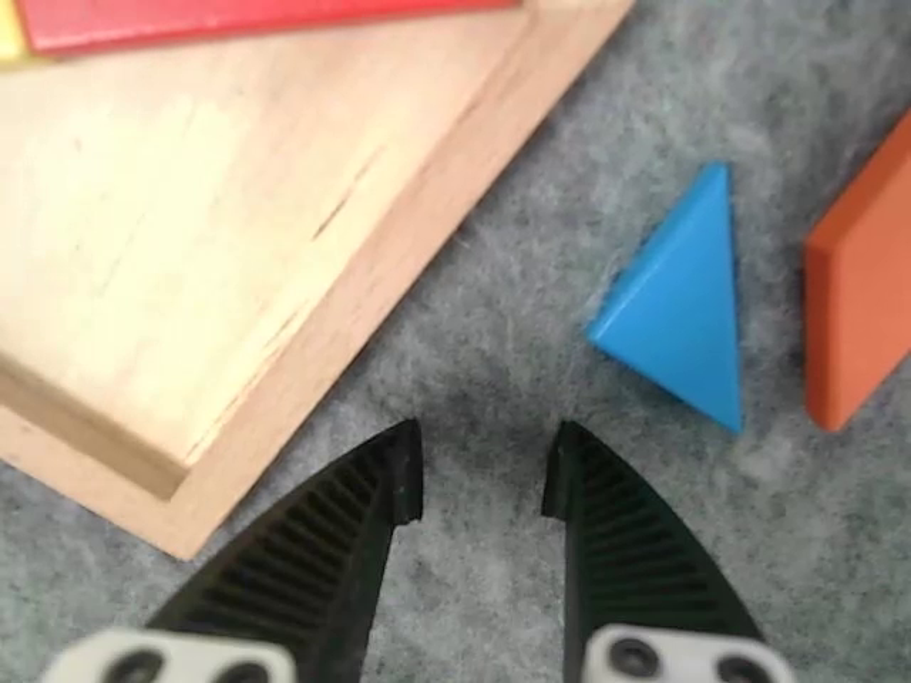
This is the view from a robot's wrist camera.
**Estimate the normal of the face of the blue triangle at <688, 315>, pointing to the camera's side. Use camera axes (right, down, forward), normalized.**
x=0.01, y=0.35, z=-0.94

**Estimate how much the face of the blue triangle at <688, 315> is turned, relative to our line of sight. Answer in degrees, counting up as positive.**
-20

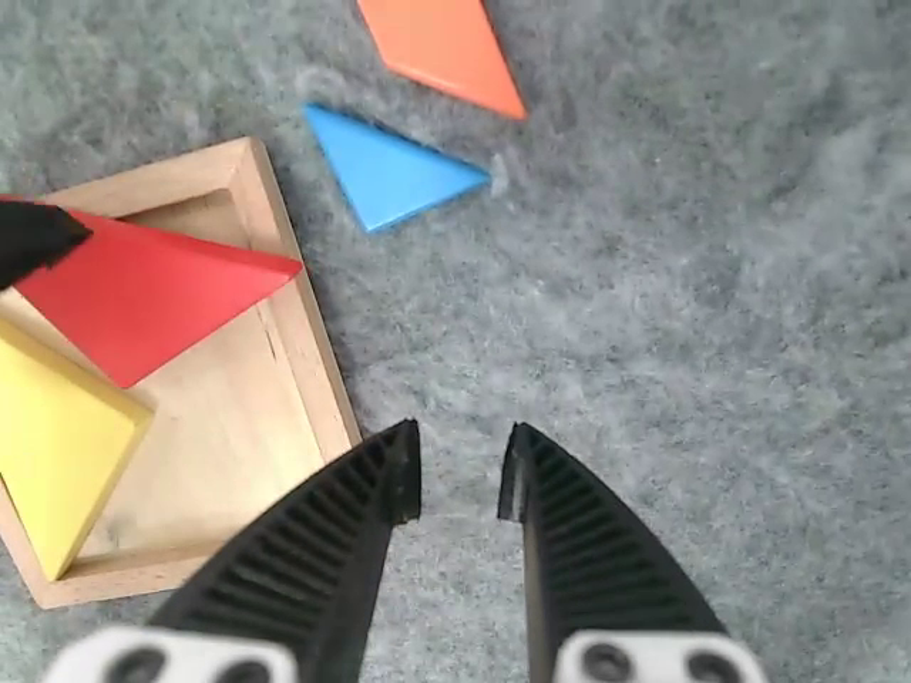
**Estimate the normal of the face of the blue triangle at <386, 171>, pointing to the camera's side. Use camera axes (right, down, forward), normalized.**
x=-0.12, y=0.30, z=-0.95

